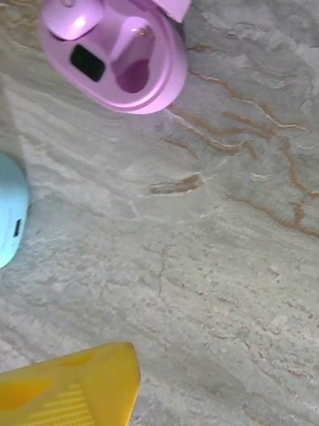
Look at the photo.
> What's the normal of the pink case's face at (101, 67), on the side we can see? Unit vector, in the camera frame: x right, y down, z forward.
(-0.51, 0.12, -0.85)
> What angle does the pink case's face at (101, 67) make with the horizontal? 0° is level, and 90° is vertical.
2°
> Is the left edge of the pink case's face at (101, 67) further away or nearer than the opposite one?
further away
